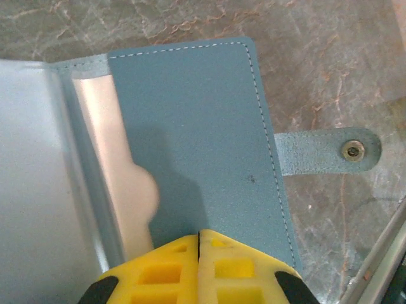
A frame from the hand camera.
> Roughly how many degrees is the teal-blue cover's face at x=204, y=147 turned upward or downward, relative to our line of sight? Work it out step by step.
Normal (right, down, forward): (0.25, -0.02, -0.97)
Result: Up by 2 degrees.
